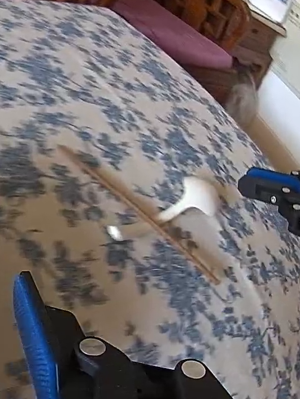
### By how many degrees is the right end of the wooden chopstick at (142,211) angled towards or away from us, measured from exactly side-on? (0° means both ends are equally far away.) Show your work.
Ends: right (218,283); left (59,145)
Axis, left to right (right, down, forward): [0.78, 0.63, -0.03]
Result: Towards us by 2°.

